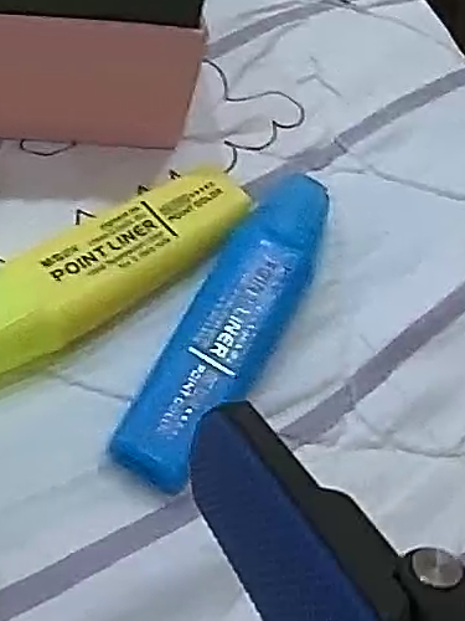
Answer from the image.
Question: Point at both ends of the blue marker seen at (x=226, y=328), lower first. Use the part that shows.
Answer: (x=129, y=470) and (x=312, y=179)

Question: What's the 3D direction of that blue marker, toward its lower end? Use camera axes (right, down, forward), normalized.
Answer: [-0.44, 0.68, -0.58]

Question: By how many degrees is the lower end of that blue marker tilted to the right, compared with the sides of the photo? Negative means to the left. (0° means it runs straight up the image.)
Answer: -32

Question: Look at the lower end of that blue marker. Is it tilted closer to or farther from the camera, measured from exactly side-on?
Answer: closer to the camera

